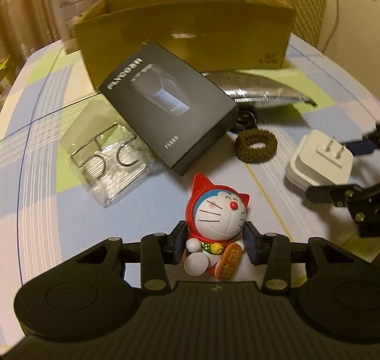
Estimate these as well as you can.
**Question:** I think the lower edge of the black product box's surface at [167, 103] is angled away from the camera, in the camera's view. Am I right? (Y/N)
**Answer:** N

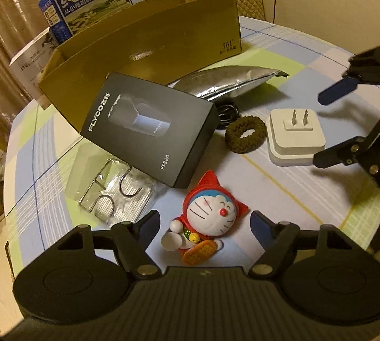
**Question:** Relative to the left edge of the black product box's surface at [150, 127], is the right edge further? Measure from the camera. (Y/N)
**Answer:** N

